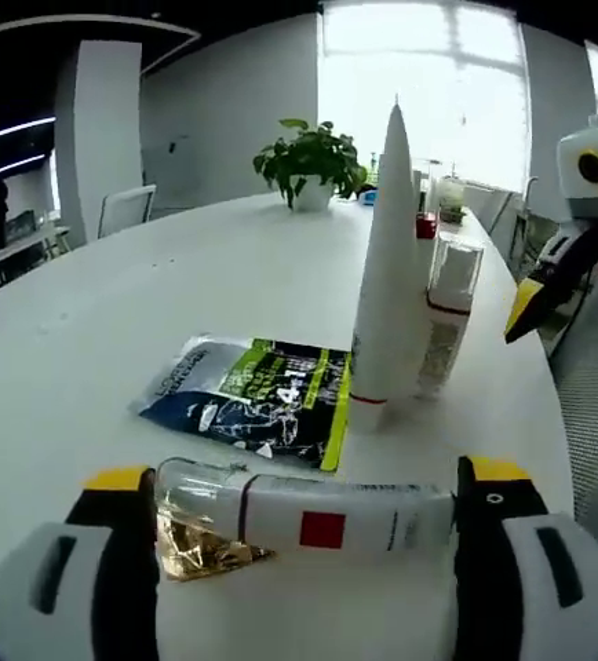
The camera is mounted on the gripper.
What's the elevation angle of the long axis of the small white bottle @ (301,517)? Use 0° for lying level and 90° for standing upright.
2 degrees
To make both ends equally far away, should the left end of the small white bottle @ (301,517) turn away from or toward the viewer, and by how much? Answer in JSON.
{"turn": "toward", "degrees": 8}
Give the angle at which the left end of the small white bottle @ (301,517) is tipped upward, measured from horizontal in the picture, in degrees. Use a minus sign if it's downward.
8
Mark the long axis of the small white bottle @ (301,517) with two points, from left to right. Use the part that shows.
(154,480) and (453,521)
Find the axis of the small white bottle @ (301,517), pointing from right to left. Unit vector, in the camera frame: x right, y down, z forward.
[-0.98, -0.06, 0.18]
